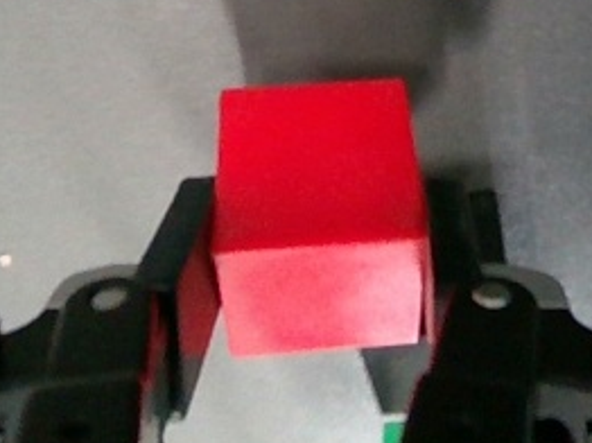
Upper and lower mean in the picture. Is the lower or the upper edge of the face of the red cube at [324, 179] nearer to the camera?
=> lower
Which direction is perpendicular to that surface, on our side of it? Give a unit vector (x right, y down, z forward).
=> (-0.03, -0.52, -0.85)
